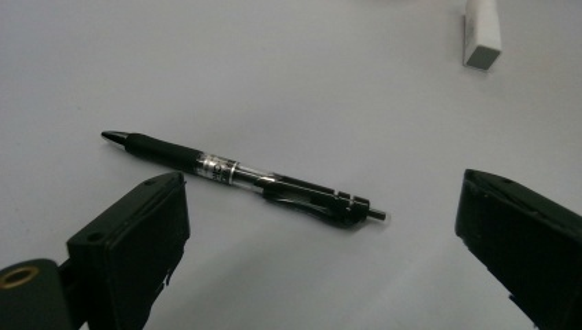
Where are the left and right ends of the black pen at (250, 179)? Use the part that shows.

(102, 134) and (384, 220)

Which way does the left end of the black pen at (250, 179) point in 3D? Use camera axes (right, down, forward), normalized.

x=-0.96, y=-0.28, z=0.09

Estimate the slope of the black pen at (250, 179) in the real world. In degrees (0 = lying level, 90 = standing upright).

0°

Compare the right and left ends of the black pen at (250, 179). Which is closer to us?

right

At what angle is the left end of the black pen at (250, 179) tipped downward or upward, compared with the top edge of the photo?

17° up

